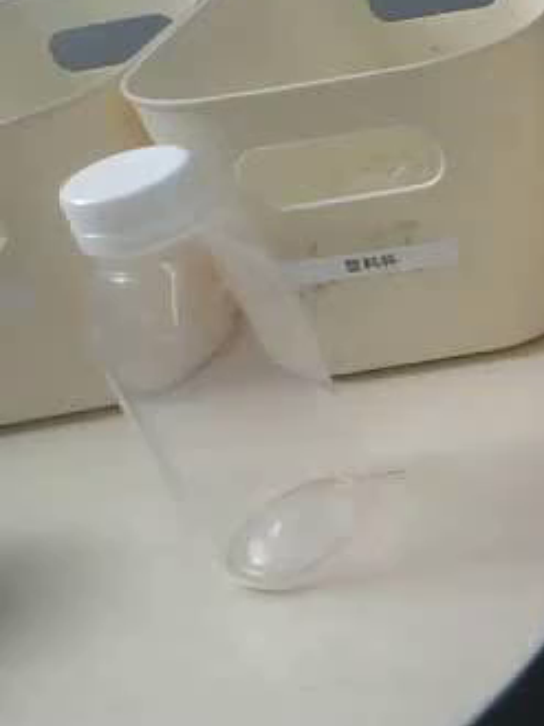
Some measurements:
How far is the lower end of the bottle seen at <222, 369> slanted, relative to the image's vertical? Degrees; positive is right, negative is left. 23
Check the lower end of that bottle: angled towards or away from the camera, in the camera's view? away from the camera
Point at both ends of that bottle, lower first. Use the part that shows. <313, 581> and <127, 151>
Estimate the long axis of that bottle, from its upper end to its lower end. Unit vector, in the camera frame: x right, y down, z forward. [0.30, 0.79, 0.53]
